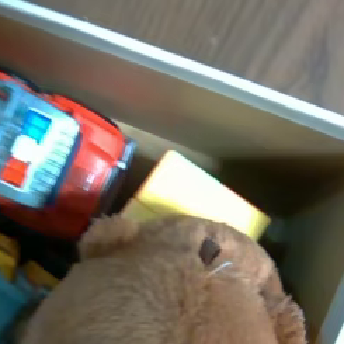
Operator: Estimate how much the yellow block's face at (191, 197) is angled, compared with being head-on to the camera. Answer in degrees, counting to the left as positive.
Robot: -8
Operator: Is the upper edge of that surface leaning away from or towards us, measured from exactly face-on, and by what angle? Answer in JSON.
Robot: {"direction": "away", "degrees": 7}
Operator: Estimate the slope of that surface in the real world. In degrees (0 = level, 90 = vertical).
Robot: 2 deg
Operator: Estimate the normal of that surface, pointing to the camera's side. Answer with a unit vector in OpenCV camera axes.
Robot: (0.09, -0.17, -0.98)
